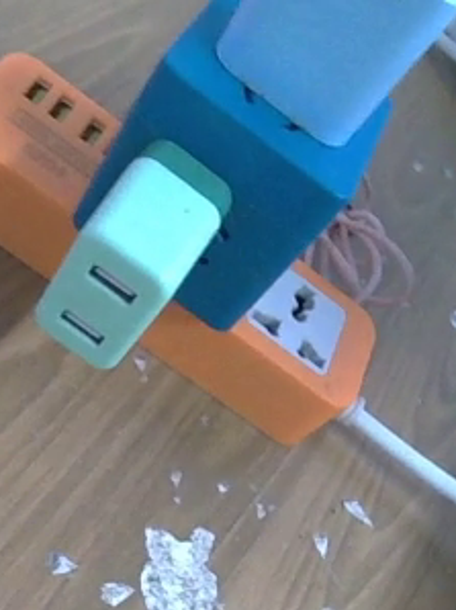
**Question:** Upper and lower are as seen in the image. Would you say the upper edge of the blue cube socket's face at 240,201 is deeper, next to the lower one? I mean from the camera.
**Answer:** no

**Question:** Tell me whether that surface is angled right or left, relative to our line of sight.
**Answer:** left

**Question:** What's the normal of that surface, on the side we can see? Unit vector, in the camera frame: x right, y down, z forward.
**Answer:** (-0.29, 0.58, -0.76)

